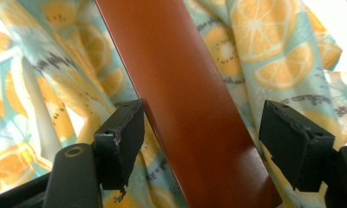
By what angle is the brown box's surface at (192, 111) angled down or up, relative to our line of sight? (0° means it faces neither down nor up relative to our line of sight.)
Up by 4°.
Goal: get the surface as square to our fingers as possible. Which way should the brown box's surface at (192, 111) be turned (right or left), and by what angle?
Turn it left by 4°.
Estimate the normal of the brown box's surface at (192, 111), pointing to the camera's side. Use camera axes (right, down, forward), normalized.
(0.02, -0.10, -0.99)
